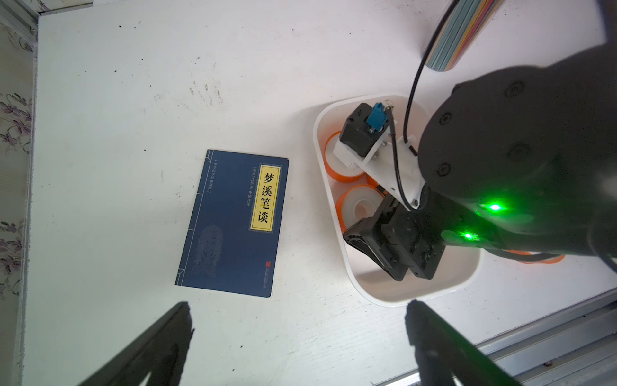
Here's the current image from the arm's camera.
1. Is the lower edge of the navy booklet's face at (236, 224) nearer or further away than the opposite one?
Nearer.
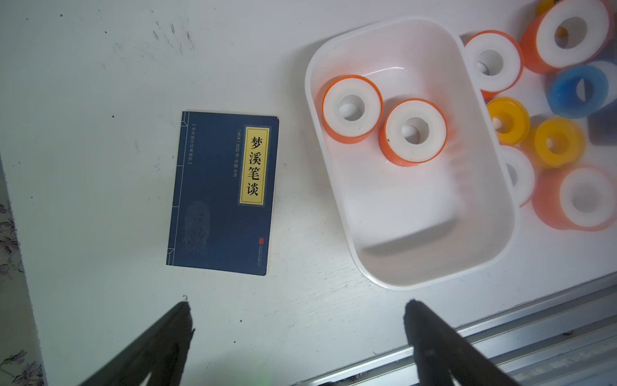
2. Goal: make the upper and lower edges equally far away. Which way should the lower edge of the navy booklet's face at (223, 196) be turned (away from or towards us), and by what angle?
Turn it away from us by 4 degrees.
